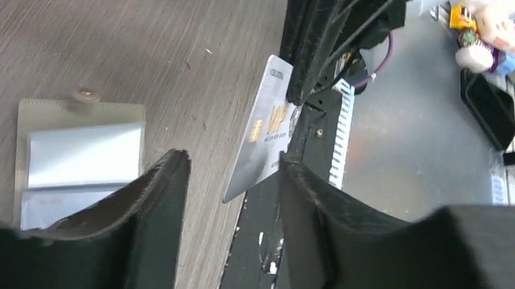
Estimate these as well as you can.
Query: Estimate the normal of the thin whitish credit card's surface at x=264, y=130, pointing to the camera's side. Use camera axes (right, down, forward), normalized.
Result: x=0.86, y=0.37, z=-0.35
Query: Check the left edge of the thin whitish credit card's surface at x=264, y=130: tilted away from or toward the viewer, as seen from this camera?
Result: Toward.
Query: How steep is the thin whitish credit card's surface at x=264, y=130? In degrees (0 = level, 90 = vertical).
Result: 49 deg.
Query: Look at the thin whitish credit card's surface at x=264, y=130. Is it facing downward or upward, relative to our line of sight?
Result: Down.
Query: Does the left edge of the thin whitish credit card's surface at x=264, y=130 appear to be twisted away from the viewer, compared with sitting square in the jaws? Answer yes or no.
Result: No.
